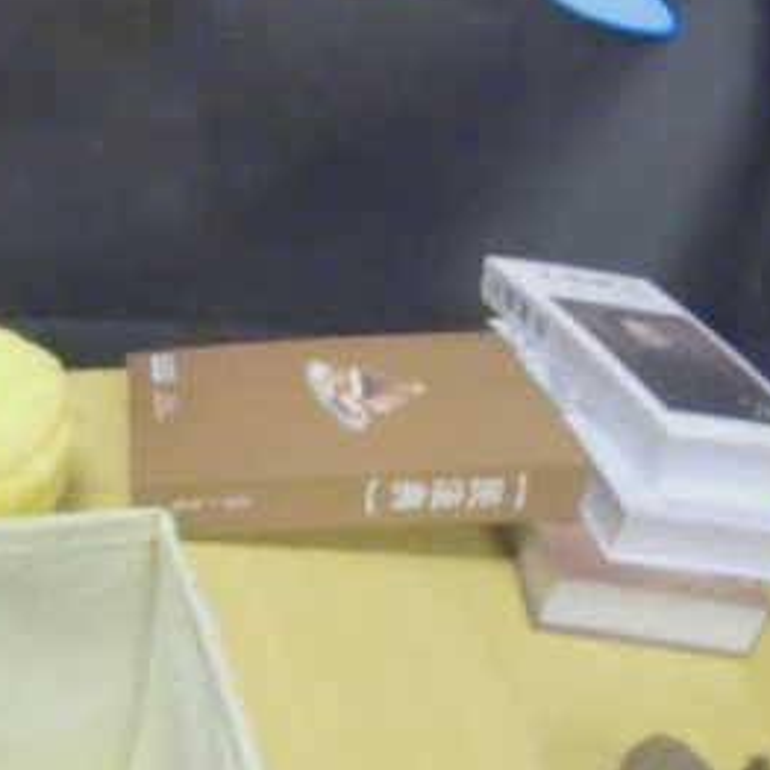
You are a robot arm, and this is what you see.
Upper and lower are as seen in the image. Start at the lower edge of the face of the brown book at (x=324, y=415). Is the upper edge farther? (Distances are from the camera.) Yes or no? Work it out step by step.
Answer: Normal (right, down, forward): x=0.05, y=-0.88, z=-0.48
Result: Yes.
